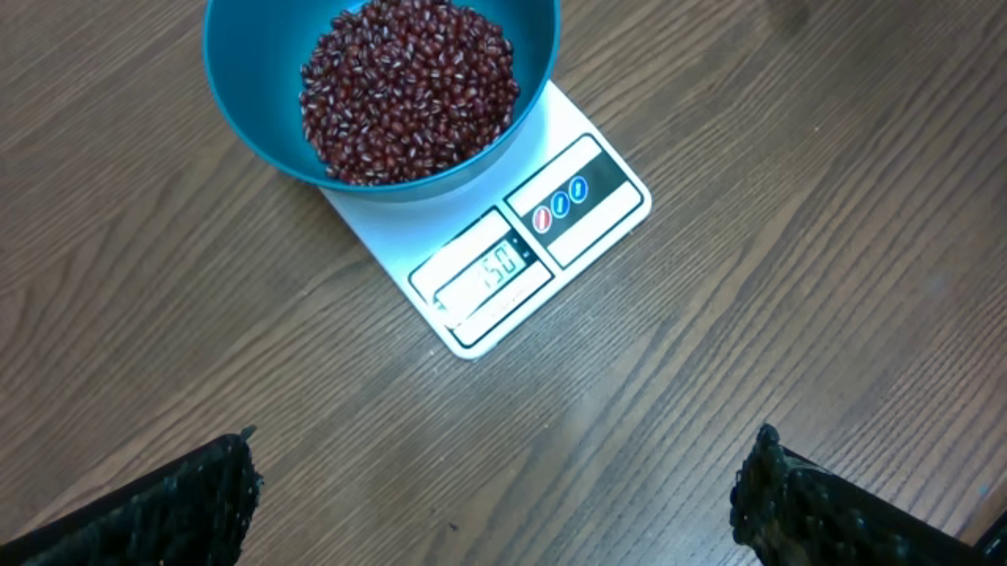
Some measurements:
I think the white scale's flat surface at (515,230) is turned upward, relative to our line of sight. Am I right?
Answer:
yep
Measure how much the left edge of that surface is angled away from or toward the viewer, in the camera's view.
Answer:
toward by 4 degrees
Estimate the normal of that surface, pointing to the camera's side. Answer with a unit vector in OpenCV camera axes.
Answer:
[0.04, -0.12, -0.99]
